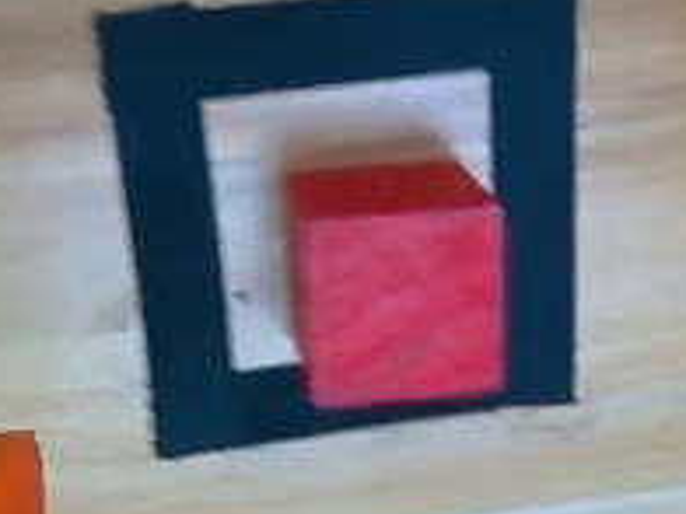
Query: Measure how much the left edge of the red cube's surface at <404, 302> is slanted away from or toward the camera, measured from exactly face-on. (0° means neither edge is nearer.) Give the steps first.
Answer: Normal (right, down, forward): (0.11, 0.29, -0.95)
Result: 9 degrees toward the camera.
